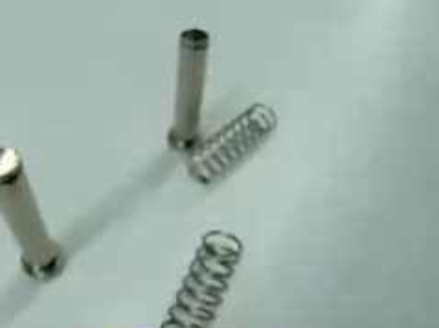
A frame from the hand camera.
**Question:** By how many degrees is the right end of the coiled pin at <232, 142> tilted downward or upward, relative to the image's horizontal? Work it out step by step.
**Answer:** Ends: right <272, 110>; left <192, 175>
Result: 39° up

